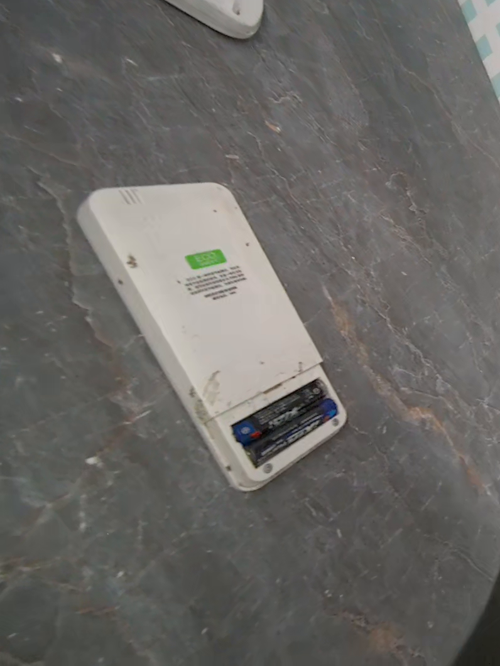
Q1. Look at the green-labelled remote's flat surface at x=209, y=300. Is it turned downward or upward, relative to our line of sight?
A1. Up.

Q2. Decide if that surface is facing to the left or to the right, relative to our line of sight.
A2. Right.

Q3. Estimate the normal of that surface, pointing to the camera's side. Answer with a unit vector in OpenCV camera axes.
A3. [0.42, -0.32, -0.85]

